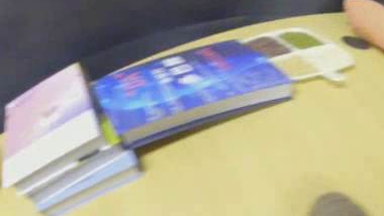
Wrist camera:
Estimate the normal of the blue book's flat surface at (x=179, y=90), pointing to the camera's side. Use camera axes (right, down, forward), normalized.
x=-0.19, y=-0.74, z=-0.64
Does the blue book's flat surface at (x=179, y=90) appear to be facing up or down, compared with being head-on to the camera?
up
